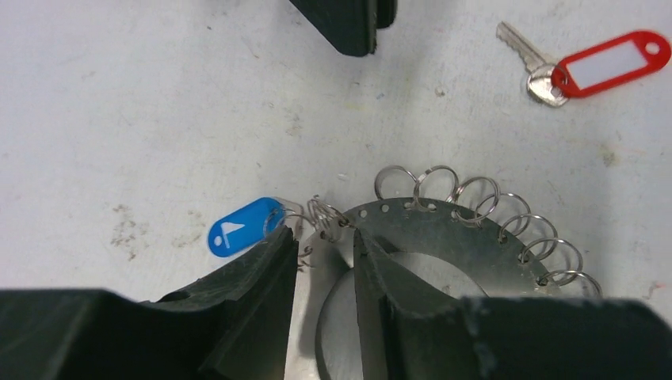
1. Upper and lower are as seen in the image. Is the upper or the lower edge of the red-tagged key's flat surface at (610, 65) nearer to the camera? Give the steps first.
Normal (right, down, forward): [-0.24, -0.22, -0.95]
Result: Lower
